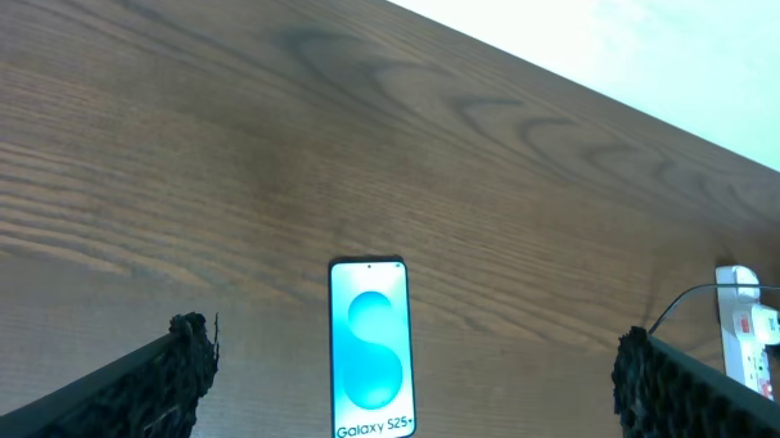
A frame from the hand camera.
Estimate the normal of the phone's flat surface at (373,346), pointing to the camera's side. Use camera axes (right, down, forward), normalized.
[0.30, -0.20, -0.93]
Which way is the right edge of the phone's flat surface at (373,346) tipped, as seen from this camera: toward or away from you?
Away.
